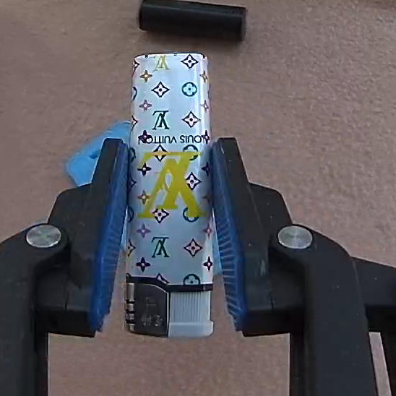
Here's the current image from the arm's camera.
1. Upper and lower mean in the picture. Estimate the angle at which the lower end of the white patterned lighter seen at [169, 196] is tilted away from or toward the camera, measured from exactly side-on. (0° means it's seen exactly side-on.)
8° toward
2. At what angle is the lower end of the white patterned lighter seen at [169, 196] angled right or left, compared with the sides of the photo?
1° right
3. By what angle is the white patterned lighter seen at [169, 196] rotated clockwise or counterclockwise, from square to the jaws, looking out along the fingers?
2° counterclockwise
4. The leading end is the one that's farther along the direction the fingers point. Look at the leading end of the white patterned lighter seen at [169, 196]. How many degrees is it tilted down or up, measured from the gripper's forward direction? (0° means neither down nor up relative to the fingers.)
47° up
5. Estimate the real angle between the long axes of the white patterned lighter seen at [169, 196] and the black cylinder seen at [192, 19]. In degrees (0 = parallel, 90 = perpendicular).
76°
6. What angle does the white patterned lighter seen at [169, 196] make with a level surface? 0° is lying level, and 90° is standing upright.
7°
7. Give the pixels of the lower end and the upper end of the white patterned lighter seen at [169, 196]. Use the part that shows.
[172, 337] and [166, 53]
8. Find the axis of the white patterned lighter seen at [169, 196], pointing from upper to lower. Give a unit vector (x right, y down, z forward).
x=0.04, y=0.99, z=-0.12
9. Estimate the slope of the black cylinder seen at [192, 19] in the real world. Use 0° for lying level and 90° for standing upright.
0°
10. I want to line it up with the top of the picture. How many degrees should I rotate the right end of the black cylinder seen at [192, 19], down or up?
Turn it 7° up
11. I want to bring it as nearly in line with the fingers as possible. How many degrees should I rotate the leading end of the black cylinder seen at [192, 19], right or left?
Turn it 75° right
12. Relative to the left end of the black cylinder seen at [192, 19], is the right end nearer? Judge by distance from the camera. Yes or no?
Yes
